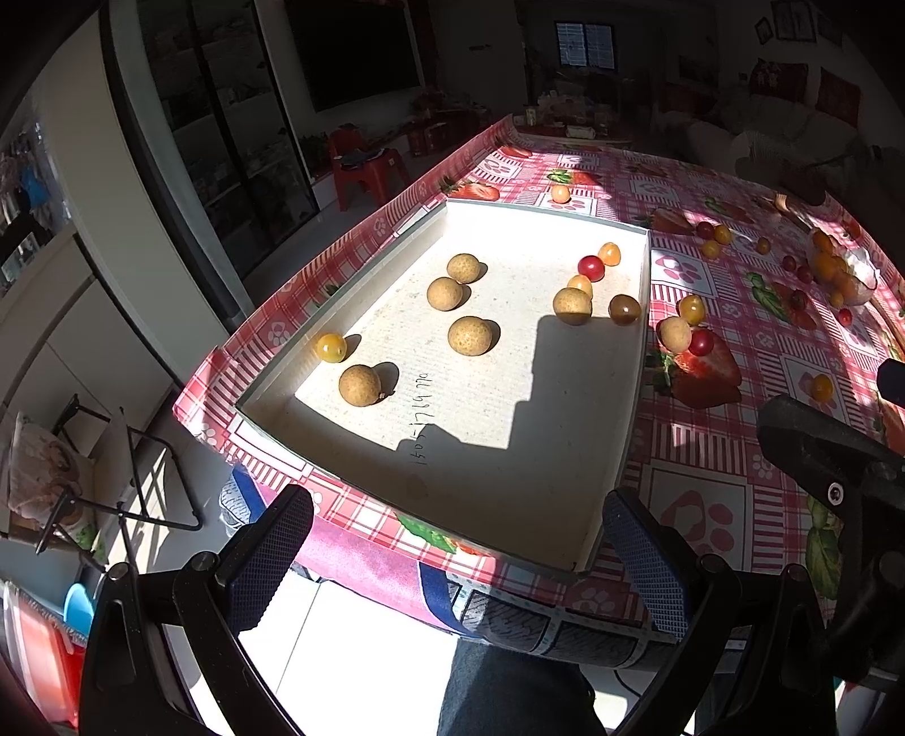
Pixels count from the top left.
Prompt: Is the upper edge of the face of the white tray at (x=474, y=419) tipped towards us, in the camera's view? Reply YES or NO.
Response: NO

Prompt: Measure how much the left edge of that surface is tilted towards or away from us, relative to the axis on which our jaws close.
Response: 8 deg away.

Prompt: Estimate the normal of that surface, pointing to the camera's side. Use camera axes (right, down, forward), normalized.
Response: [-0.13, -0.66, -0.74]

